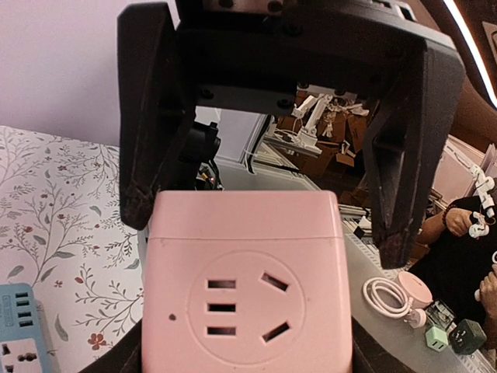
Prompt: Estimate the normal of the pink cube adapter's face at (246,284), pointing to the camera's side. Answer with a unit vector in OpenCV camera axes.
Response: [0.01, -0.45, -0.89]

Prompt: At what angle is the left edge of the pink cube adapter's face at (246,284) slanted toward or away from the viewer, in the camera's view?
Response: 0 degrees

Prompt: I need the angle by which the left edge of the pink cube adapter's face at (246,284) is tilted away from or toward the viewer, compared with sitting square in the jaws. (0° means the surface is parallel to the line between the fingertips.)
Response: 0 degrees

